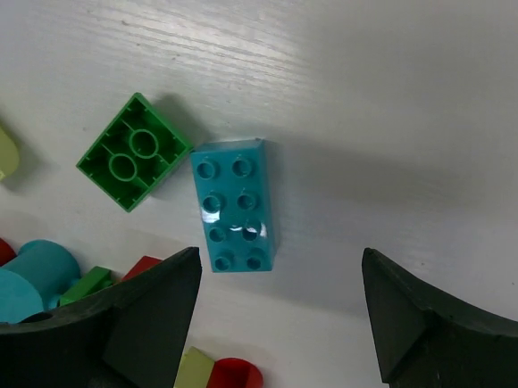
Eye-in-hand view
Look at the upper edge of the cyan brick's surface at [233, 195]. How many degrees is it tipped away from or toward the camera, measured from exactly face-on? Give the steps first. Normal (right, down, forward): x=-0.13, y=0.35, z=-0.93
Result: toward by 21°
